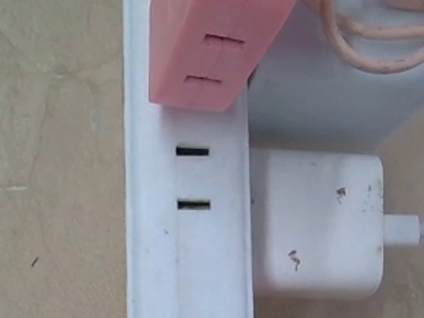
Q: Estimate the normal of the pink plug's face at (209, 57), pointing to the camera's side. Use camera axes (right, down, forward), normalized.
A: (-0.04, 0.88, -0.47)
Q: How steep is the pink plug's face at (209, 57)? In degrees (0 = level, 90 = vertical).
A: 85 degrees
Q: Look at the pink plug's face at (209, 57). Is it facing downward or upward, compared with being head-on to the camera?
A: Down
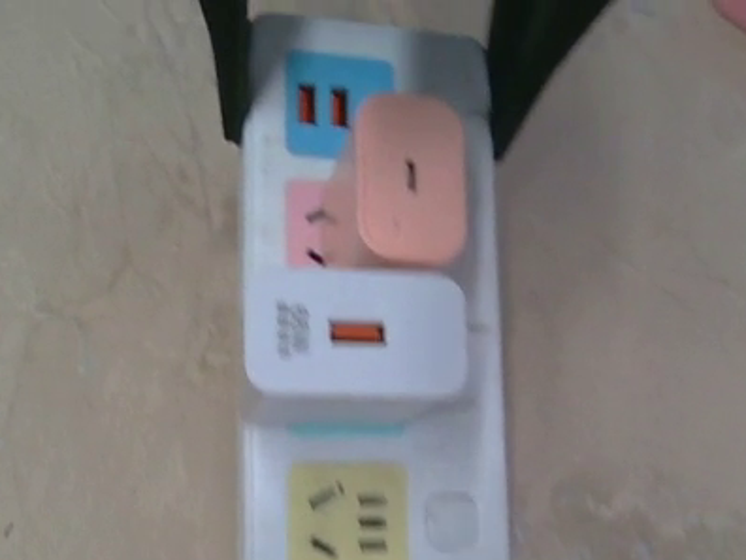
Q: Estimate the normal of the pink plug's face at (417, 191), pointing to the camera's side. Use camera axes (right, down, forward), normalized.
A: (0.25, -0.33, -0.91)
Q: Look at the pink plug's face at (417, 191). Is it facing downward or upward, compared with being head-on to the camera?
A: Up
